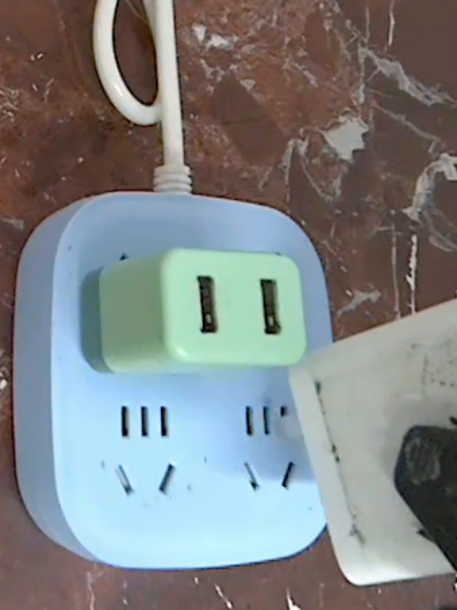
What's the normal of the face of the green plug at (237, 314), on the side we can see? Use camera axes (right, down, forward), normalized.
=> [0.57, -0.10, -0.81]
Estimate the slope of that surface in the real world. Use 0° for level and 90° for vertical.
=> 2°
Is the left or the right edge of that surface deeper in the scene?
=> right
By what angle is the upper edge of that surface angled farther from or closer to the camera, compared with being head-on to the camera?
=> farther by 6°
